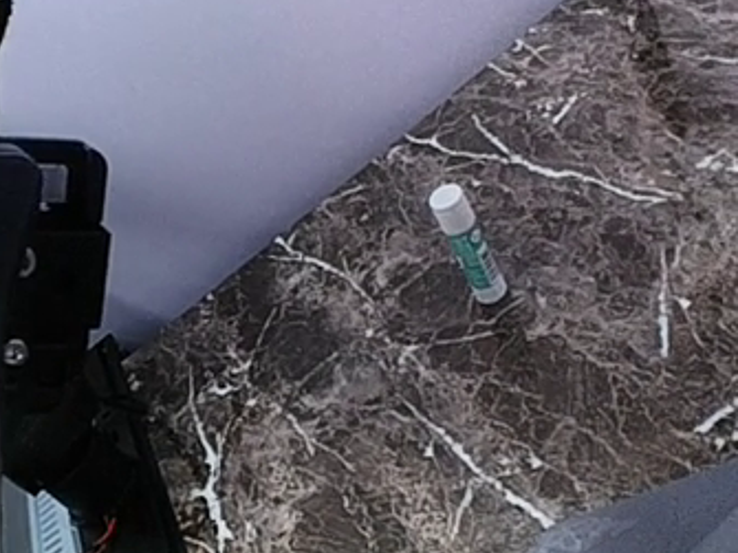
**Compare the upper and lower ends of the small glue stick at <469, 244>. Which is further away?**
the lower end

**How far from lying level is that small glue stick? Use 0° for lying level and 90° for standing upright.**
89 degrees

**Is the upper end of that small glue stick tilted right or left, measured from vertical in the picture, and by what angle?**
left by 26 degrees

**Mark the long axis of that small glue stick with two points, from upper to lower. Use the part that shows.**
<439, 187> and <496, 303>

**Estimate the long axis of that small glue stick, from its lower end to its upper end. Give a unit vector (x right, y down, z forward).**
(-0.43, -0.67, -0.60)

